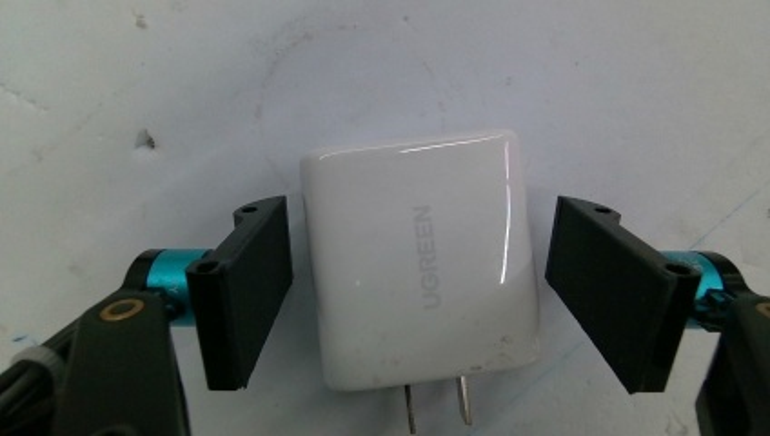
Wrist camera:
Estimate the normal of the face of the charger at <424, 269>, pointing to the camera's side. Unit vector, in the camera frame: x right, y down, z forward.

[0.04, -0.02, -1.00]

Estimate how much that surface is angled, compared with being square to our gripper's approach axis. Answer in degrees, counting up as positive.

18

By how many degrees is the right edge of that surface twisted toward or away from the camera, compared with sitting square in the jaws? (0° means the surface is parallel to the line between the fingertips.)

Away by 2 deg

